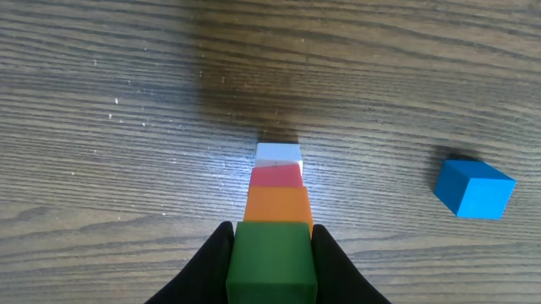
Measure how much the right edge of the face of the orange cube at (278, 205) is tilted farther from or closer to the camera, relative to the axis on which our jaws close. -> closer to the camera by 2 degrees
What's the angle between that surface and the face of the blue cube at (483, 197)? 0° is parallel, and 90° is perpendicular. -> 82 degrees
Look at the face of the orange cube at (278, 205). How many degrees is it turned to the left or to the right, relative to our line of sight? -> to the left by 1 degree
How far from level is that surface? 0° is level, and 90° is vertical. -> 83 degrees
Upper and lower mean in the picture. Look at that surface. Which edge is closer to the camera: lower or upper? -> the lower edge
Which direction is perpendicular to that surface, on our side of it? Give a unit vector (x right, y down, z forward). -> x=-0.02, y=-0.88, z=-0.47
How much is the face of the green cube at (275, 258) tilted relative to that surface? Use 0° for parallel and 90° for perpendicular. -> 3 degrees
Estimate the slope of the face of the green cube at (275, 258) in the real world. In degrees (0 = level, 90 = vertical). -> 80 degrees
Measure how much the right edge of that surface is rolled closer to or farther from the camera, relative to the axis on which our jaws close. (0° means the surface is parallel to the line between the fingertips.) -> closer to the camera by 2 degrees
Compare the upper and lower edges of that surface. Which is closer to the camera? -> the lower edge
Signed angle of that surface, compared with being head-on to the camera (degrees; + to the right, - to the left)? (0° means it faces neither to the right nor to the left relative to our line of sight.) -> 0
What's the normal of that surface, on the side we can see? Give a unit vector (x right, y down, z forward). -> x=-0.01, y=-0.86, z=-0.52
